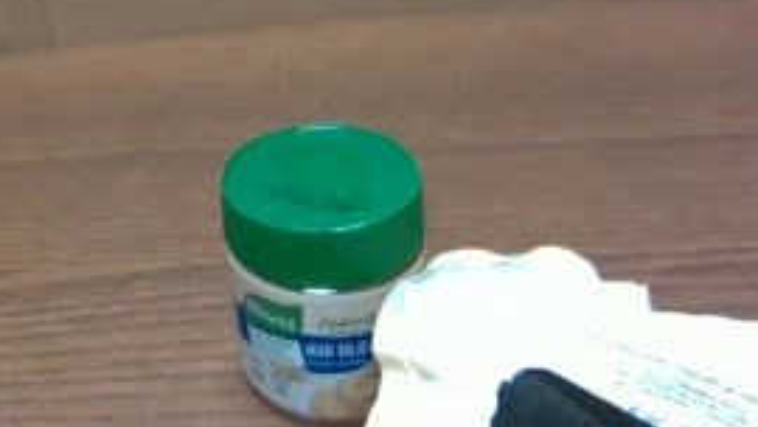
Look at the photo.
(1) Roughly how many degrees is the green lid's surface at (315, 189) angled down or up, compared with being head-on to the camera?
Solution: 52° up
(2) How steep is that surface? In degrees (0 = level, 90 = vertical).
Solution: 4°
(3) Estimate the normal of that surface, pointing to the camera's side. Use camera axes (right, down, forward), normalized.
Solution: (0.02, -0.78, -0.63)
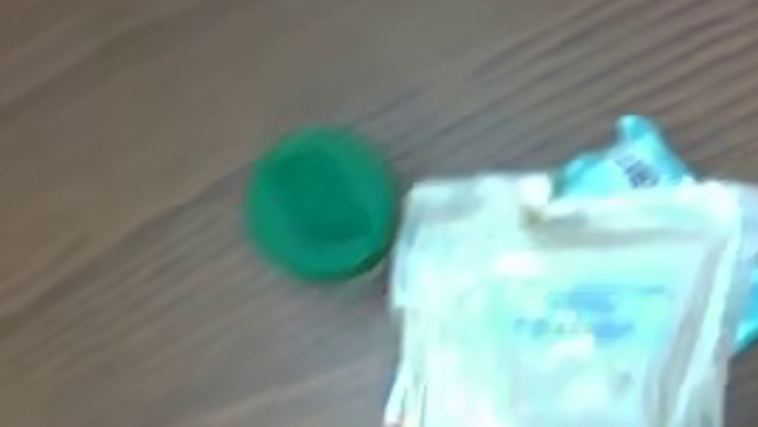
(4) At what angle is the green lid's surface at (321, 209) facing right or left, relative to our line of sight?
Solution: 10° left
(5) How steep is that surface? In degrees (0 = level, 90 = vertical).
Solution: 4°
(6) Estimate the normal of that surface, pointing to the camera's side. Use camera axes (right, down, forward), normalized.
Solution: (-0.10, -0.18, -0.98)
